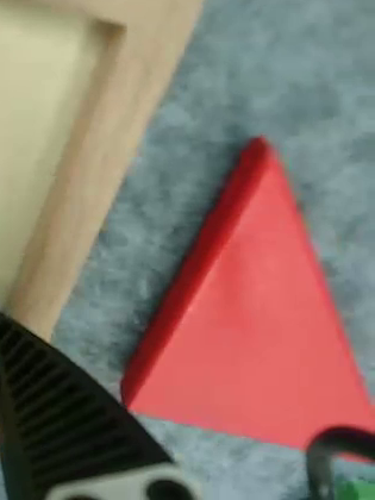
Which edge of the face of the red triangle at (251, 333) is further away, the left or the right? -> The right edge
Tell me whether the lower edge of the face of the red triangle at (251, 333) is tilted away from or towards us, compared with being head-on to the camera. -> Away
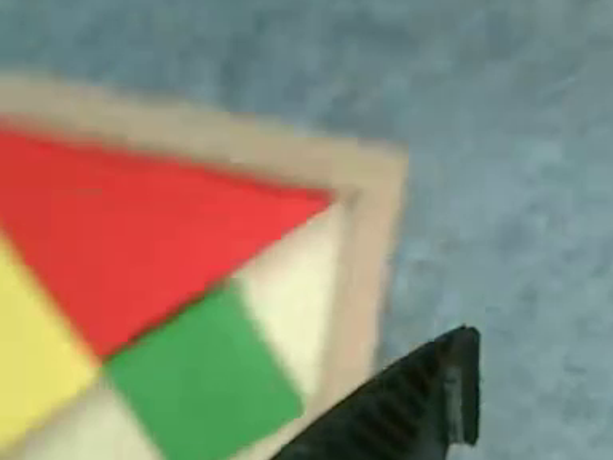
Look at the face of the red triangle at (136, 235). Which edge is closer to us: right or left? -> The right edge
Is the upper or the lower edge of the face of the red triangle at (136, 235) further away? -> The lower edge
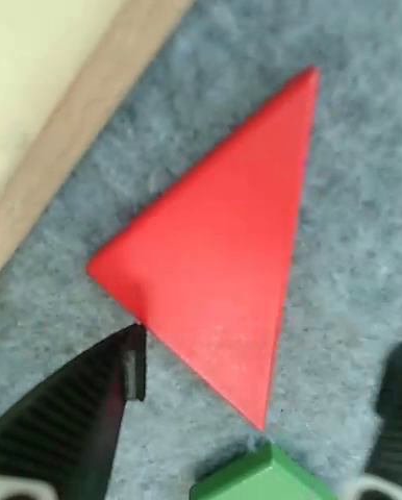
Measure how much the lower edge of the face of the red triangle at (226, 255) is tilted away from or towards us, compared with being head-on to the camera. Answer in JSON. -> {"direction": "away", "degrees": 26}
